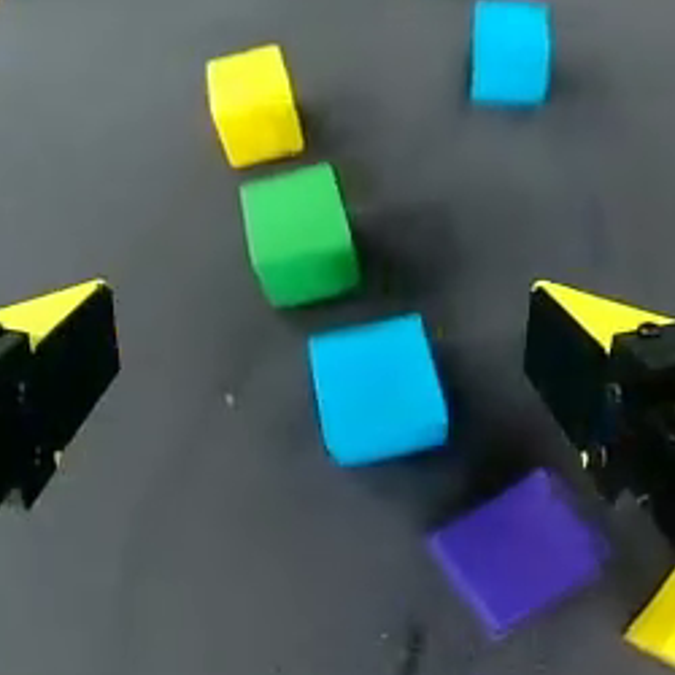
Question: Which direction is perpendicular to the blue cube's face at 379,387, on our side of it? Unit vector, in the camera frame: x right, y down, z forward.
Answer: (-0.13, -0.34, -0.93)

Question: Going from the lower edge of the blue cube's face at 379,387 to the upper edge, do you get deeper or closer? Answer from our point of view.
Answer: Deeper.

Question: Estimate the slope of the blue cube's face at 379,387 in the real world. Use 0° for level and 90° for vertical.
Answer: 2°.

